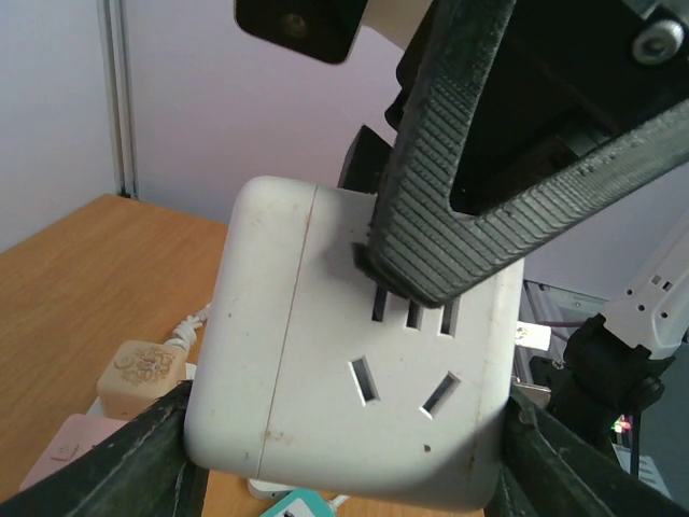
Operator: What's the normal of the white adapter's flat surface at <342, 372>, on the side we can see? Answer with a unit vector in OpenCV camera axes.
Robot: (0.05, -0.16, -0.99)
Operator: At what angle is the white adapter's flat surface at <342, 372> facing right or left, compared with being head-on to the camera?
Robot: 3° right
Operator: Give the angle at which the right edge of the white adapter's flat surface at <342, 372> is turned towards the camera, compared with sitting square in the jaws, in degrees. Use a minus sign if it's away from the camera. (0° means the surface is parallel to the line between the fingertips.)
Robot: -3
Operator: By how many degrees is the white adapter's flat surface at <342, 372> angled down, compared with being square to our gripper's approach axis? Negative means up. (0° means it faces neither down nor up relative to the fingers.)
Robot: -36
